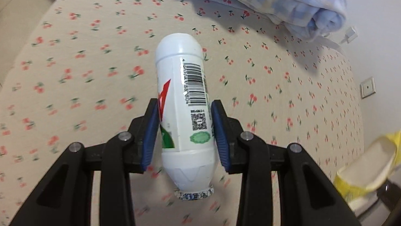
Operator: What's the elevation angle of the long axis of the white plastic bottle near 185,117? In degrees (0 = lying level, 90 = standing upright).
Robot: 3°.
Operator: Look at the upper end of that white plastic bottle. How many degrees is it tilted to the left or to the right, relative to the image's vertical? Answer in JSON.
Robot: {"direction": "left", "degrees": 6}
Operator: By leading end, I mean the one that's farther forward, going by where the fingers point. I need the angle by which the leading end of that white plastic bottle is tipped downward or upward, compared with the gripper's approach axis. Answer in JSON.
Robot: {"direction": "up", "degrees": 50}
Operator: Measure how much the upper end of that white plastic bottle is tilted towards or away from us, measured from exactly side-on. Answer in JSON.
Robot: {"direction": "away", "degrees": 8}
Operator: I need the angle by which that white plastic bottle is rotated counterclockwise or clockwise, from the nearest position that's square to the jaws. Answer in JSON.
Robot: {"direction": "CCW", "degrees": 8}
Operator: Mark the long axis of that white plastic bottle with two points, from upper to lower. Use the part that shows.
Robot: 176,33 and 195,199
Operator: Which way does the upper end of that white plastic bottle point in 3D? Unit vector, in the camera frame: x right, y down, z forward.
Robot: x=-0.13, y=-0.98, z=0.12
